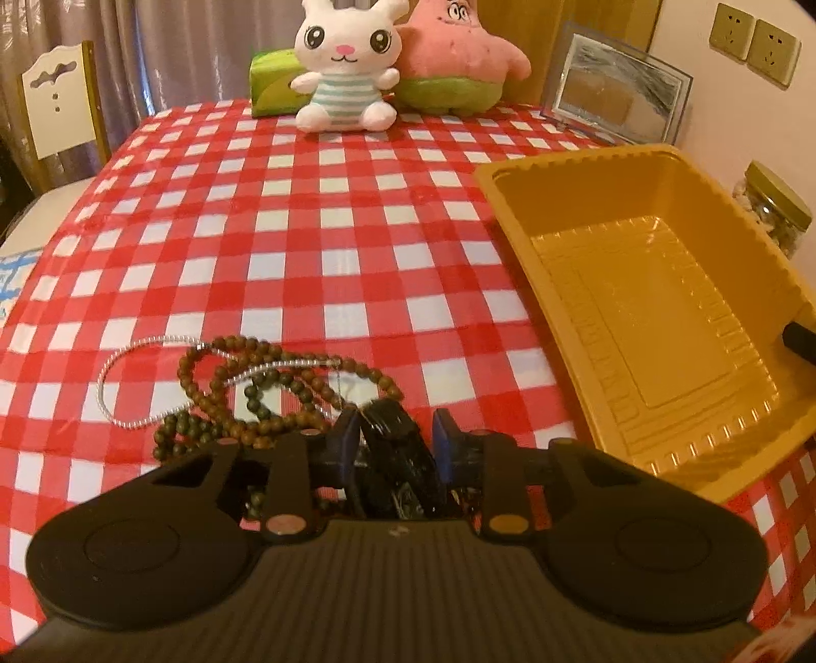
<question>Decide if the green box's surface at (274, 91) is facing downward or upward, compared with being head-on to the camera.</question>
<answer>down</answer>
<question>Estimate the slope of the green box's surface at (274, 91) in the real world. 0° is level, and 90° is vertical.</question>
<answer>90 deg</answer>
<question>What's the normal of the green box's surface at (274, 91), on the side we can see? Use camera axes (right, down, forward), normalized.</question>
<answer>(0.13, 0.80, -0.58)</answer>
